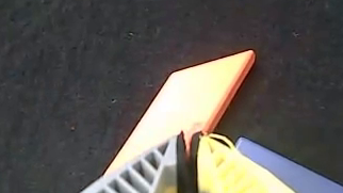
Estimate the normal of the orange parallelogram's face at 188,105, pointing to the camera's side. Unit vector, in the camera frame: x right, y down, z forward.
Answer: x=-0.27, y=-0.43, z=-0.86
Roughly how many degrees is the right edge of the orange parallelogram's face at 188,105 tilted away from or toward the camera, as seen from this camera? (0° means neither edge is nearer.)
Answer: toward the camera by 15°
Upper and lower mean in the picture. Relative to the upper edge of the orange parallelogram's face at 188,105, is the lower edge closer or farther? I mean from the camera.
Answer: closer
